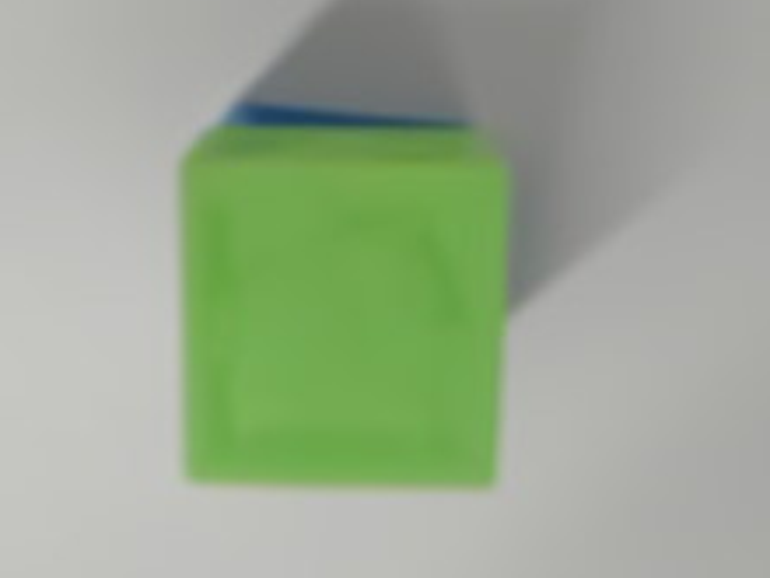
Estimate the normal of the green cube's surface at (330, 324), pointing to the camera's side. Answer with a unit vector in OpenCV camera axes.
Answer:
[0.03, 0.18, -0.98]
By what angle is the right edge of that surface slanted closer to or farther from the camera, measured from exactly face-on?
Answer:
0°.
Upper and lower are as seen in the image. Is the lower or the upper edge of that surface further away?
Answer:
Lower.
